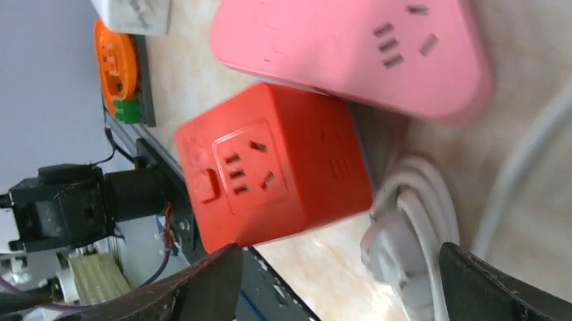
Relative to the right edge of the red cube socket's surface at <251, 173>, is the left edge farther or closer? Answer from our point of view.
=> Farther
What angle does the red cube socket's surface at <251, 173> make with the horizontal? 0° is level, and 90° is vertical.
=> 21 degrees
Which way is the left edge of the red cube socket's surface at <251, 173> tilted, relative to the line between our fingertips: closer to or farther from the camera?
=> Farther from the camera
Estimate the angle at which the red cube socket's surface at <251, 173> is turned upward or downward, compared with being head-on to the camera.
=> Downward by 2 degrees
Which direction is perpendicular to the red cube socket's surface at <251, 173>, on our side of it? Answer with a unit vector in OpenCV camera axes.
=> [-0.59, -0.01, -0.81]
